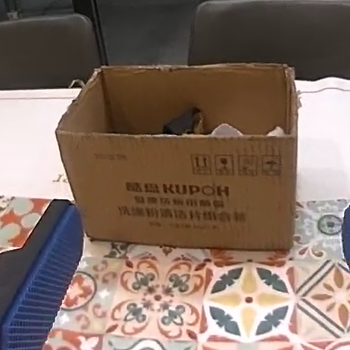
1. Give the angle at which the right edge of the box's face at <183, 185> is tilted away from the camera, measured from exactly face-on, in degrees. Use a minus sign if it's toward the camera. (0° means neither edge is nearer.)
-14
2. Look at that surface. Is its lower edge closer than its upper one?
No.
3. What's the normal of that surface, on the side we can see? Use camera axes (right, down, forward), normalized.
(-0.20, 0.64, -0.74)
